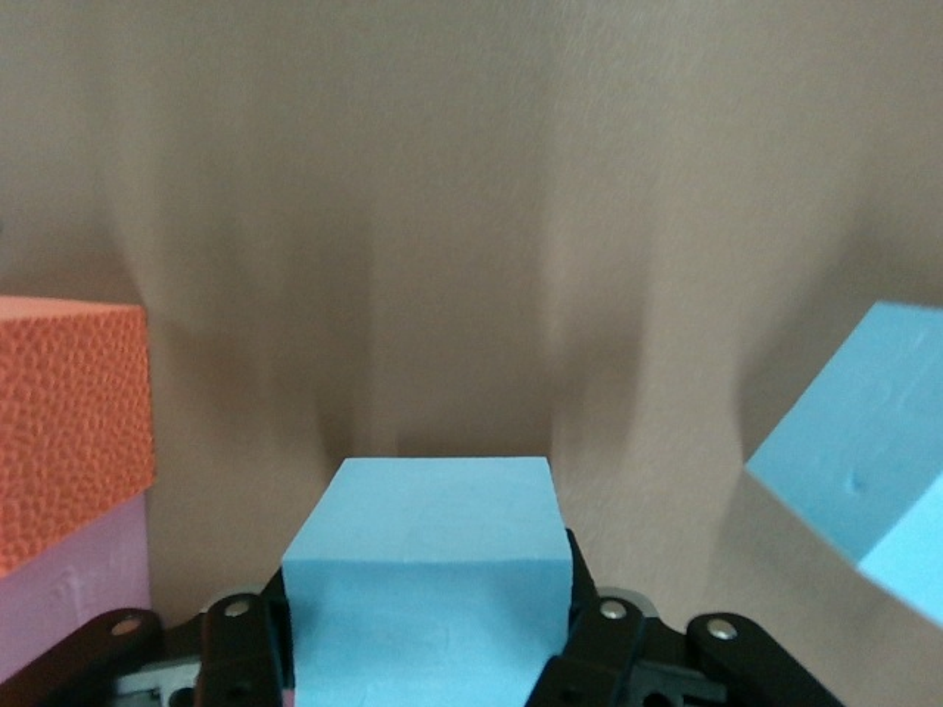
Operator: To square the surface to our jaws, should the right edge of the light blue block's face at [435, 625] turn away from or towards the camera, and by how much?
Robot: 0°
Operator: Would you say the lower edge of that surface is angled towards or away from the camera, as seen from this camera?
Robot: Away
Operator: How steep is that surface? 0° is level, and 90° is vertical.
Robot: 4°
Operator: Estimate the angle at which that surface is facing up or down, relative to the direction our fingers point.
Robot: 4° down
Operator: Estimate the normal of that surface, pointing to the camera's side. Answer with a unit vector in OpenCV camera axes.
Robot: x=0.00, y=0.15, z=-0.99
